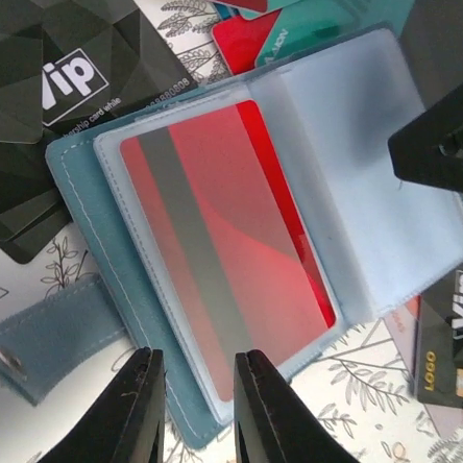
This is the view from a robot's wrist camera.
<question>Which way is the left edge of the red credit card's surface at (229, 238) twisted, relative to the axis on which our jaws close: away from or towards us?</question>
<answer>Towards.</answer>
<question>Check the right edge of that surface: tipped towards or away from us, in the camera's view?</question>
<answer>Away.</answer>
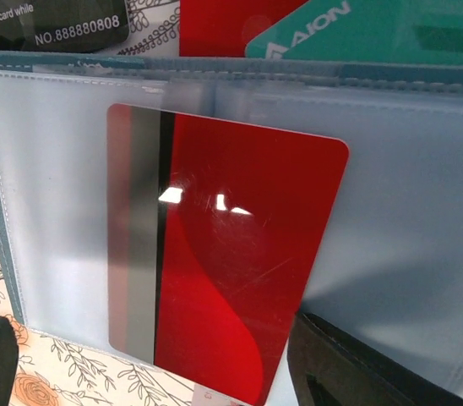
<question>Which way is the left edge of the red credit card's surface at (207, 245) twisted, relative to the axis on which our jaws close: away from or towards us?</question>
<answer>Away.</answer>
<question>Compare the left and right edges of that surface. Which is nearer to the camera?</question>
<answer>Right.</answer>
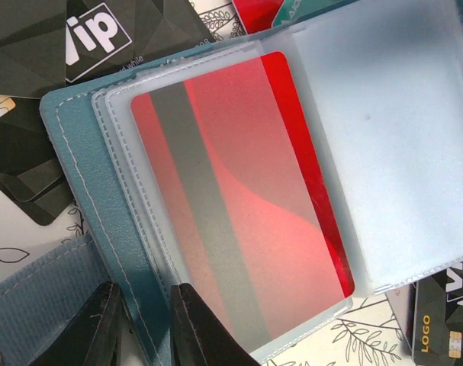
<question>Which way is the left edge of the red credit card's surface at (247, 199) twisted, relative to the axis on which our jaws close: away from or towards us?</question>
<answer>Towards.</answer>
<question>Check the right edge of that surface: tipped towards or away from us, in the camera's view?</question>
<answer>Away.</answer>
